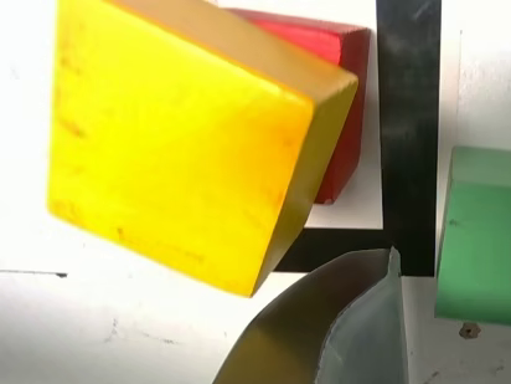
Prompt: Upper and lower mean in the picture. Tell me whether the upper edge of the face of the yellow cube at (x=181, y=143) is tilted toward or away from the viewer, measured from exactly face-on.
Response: Toward the viewer.

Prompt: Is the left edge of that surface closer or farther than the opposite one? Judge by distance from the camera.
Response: Farther.

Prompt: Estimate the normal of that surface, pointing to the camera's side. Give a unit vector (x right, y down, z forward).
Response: (-0.34, 0.31, -0.89)

